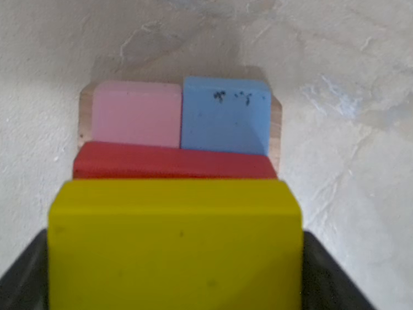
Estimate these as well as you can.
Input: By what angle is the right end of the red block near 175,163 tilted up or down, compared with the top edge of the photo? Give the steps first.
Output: Ends: right 276,169; left 74,158
Result: 3° down
